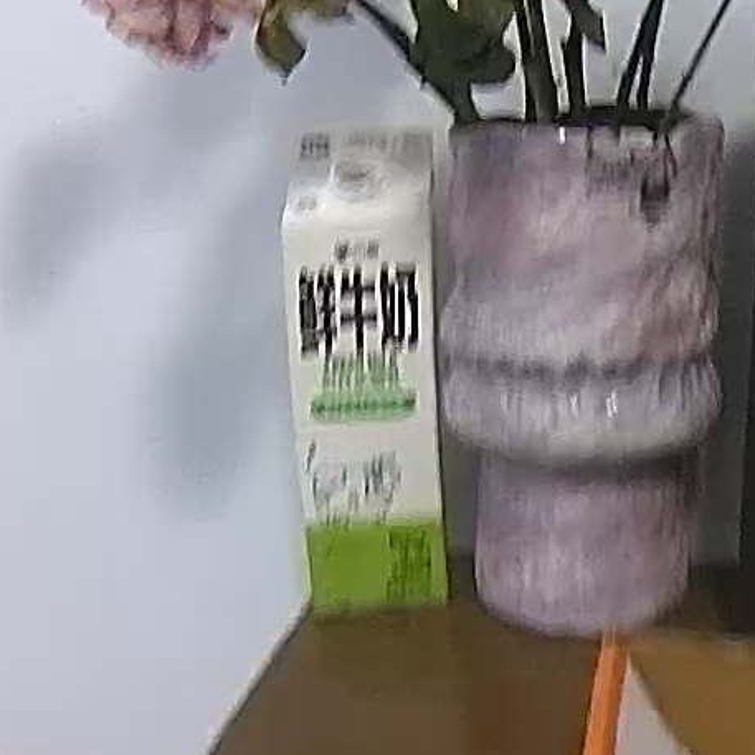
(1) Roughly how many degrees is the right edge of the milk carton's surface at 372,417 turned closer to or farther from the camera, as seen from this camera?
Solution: Closer to the camera by 5°.
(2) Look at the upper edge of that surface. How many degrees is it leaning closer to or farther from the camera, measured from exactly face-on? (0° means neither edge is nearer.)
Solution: Closer to the camera by 18°.
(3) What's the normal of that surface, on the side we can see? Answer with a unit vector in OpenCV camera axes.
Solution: x=-0.09, y=0.28, z=-0.96
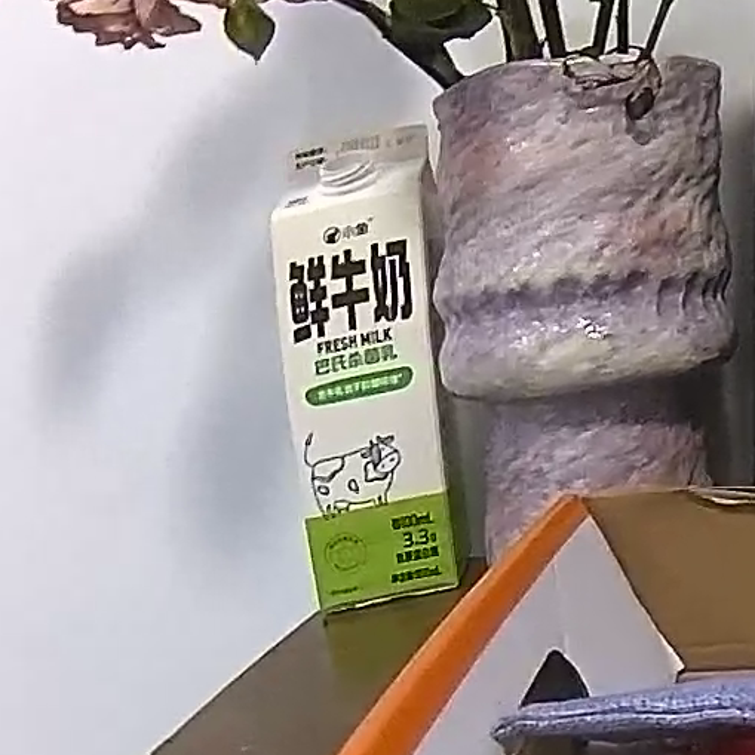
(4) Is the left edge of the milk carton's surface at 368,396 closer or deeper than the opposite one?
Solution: Deeper.
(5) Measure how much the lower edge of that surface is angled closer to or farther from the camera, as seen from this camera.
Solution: Farther from the camera by 5°.
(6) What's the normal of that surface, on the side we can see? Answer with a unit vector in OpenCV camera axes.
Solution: x=-0.18, y=0.07, z=-0.98
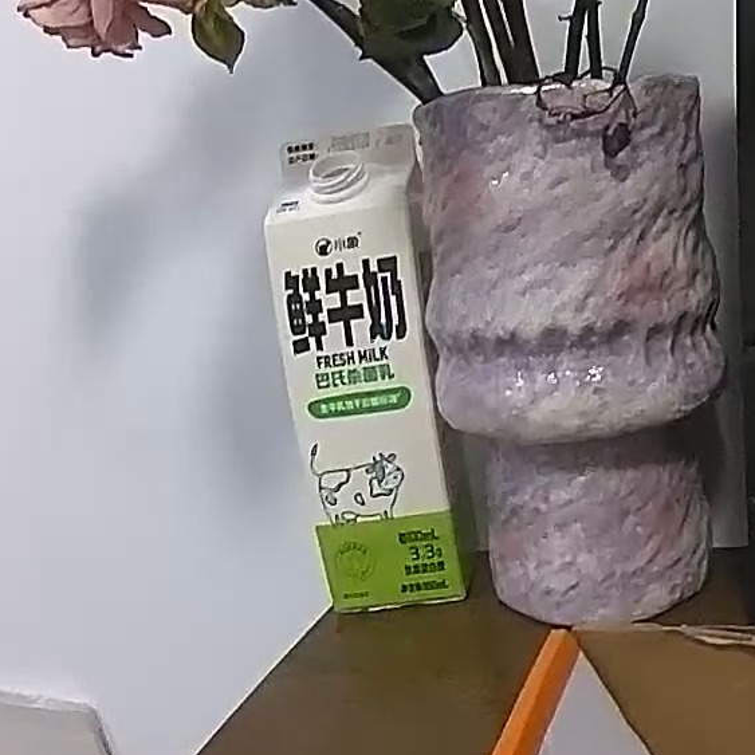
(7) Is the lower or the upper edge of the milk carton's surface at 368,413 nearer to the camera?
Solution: The upper edge.
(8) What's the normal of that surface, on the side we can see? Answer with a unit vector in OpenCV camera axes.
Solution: x=-0.22, y=0.22, z=-0.95
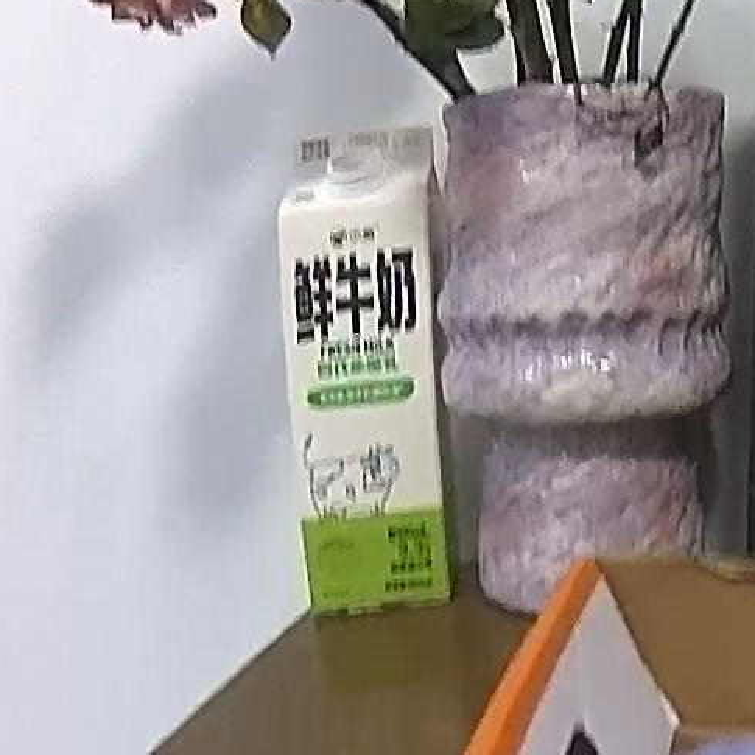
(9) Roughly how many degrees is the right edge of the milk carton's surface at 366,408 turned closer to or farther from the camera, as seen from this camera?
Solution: Closer to the camera by 9°.
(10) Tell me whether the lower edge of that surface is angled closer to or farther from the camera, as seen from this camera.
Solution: Farther from the camera.
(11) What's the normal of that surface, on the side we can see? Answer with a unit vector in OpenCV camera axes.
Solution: x=-0.15, y=0.12, z=-0.98
